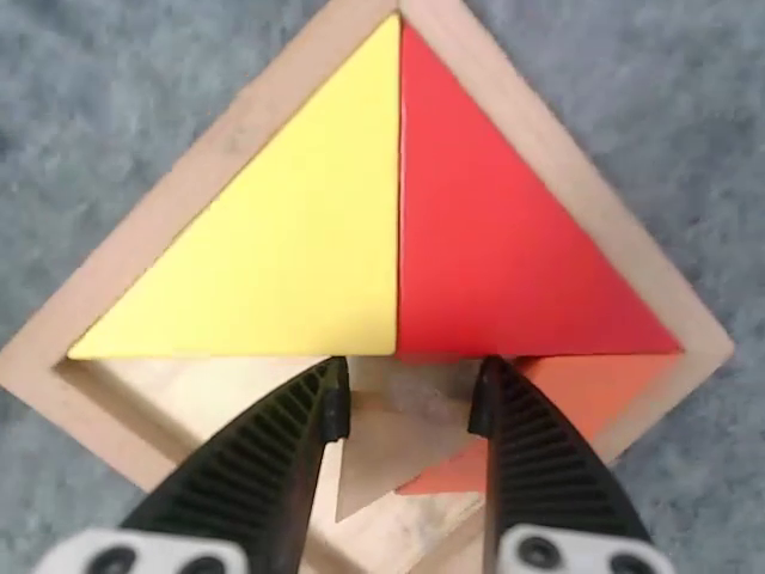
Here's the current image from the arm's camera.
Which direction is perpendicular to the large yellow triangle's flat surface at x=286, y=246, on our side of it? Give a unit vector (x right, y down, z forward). x=0.08, y=0.20, z=-0.98
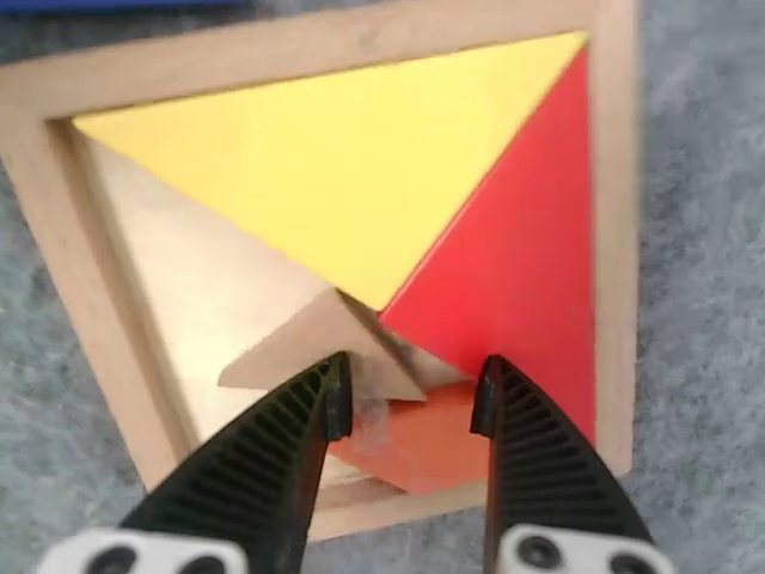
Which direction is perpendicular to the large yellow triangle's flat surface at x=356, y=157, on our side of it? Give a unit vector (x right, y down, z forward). x=0.09, y=0.33, z=-0.94
